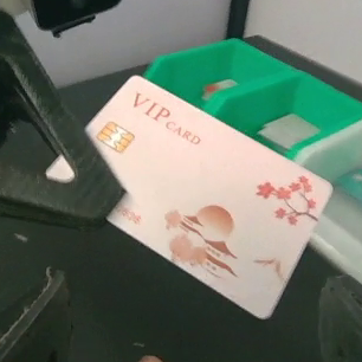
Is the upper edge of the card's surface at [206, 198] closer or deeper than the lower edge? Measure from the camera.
deeper
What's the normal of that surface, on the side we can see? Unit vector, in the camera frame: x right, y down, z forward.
(0.03, -0.38, -0.92)
